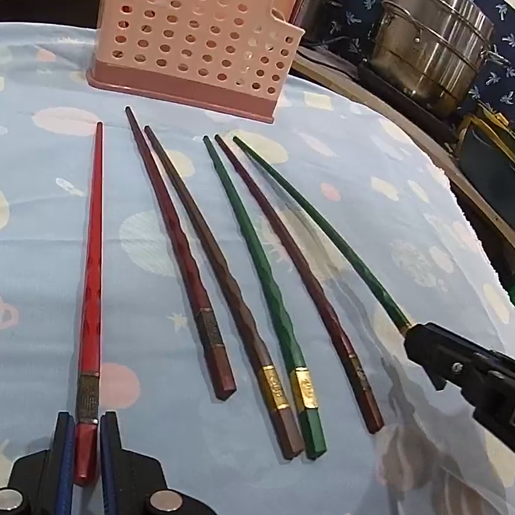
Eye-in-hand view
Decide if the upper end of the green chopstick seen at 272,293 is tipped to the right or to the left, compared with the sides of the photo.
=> Left.
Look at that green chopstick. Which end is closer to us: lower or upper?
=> Lower.
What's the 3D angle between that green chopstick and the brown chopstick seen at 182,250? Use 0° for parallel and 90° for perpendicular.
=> 5°.
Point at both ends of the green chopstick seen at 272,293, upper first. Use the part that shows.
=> 204,137 and 319,457
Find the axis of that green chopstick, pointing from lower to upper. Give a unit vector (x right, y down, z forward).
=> [-0.28, -0.71, 0.64]
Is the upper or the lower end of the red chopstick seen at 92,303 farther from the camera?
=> Upper.
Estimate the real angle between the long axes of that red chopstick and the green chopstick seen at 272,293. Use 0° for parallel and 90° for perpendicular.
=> 3°.
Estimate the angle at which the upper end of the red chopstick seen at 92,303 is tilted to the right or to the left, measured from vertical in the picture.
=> Right by 2°.
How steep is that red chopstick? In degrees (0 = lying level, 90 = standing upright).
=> 1°.
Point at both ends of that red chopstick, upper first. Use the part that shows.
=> 99,122 and 84,485
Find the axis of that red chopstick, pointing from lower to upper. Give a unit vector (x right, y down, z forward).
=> [-0.24, -0.70, 0.67]
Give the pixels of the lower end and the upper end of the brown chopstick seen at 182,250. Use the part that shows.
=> 228,398 and 125,107
